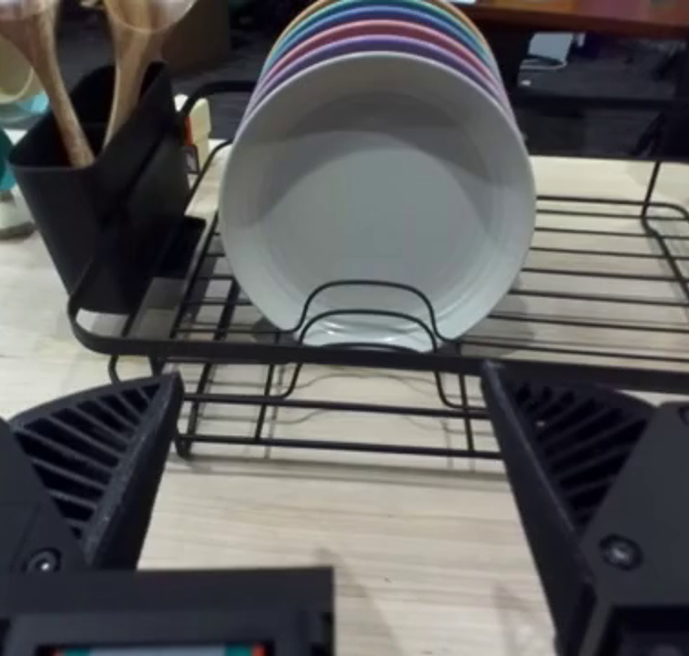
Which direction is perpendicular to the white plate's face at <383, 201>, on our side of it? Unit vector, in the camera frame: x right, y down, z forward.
x=-0.05, y=0.40, z=-0.91

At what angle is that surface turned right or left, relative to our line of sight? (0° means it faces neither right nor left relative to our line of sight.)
0 degrees

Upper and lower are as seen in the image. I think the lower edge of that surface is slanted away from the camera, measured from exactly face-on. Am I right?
yes

